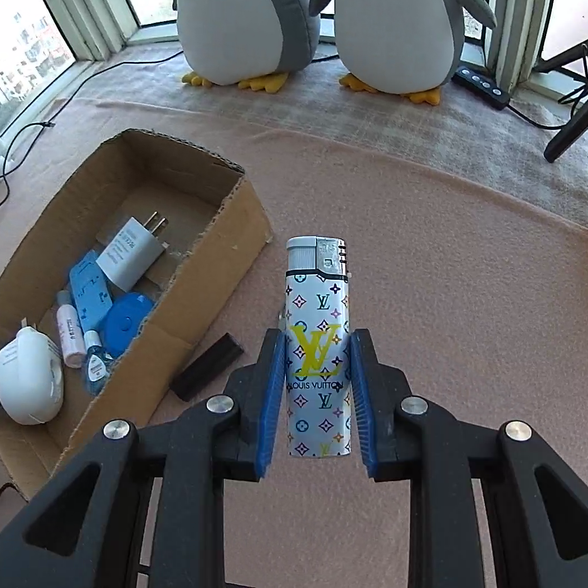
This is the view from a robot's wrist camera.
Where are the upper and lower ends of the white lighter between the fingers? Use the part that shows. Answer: column 313, row 236 and column 321, row 457
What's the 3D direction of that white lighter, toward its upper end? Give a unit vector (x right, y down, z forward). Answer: (-0.02, -0.99, 0.17)
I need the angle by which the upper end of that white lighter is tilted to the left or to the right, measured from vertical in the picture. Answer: Left by 2 deg.
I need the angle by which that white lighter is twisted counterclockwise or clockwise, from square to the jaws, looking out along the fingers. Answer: CCW by 3 deg.
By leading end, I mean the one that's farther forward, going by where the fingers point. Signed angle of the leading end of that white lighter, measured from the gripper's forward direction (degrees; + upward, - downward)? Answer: 59
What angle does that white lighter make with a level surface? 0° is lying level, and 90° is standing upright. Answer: 13 deg.
